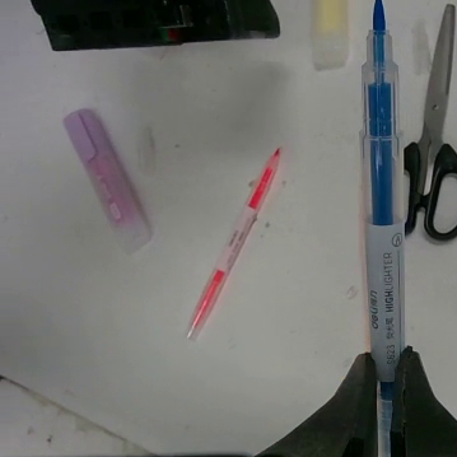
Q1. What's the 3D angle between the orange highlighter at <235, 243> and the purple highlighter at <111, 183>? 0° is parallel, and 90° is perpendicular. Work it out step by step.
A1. Ends: upper <280, 150>; lower <189, 339>
Axis, lower to upper (right, down, forward): (0.43, -0.90, -0.11)
Other ends: upper <77, 111>; lower <141, 249>
Other axis, lower to upper: (-0.38, -0.82, 0.42)
Result: 58°

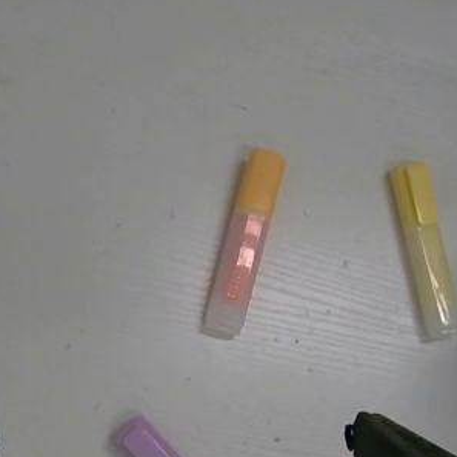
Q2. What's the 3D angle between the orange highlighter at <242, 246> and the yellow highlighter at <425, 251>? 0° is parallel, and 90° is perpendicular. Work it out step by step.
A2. Ends: upper <266, 149>; lower <220, 339>
Axis, lower to upper (right, down, forward): (0.23, -0.93, 0.30)
Other ends: upper <404, 162>; lower <444, 339>
Other axis, lower to upper: (-0.22, -0.95, 0.21)
Result: 26°

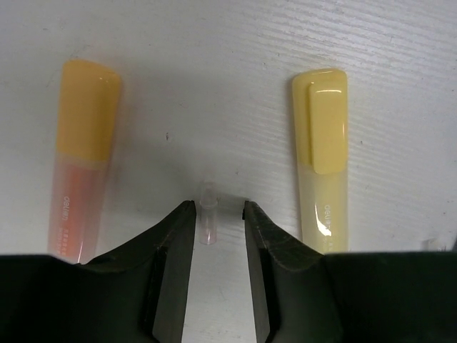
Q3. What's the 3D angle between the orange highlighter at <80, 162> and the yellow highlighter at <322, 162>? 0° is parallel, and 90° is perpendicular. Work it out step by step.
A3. Ends: upper <91, 62>; lower <69, 263>
Axis, lower to upper (right, down, forward): (0.31, -0.87, -0.39)
Other ends: upper <318, 69>; lower <324, 253>
Other axis, lower to upper: (-0.16, -0.91, -0.38)
Result: 27°

